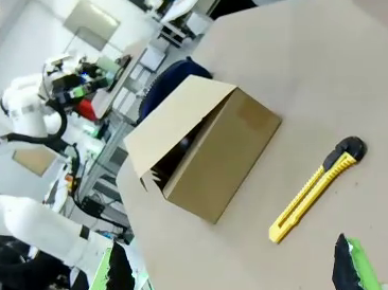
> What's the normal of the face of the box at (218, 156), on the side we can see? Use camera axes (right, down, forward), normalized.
[0.29, 0.22, -0.93]
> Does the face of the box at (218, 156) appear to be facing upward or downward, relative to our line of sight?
downward
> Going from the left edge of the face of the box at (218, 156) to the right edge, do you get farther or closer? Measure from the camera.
farther
